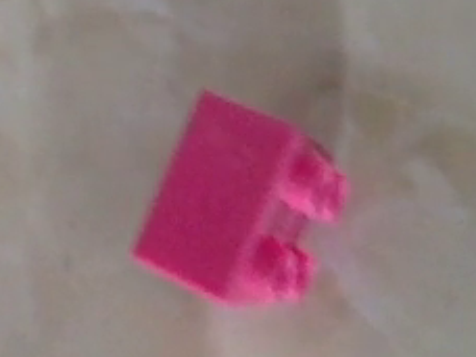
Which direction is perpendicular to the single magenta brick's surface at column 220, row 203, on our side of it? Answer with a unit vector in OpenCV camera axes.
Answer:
(-0.30, -0.15, -0.94)
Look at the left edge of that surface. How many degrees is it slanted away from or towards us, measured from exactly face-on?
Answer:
19° away.
